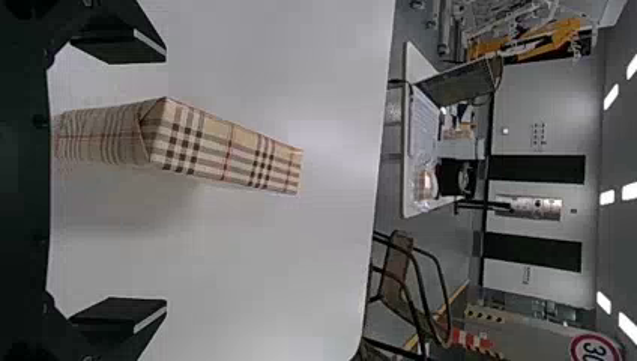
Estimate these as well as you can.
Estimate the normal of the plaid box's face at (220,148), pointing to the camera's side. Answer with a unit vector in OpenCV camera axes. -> [0.85, 0.09, -0.53]
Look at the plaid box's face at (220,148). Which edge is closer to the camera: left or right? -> Left
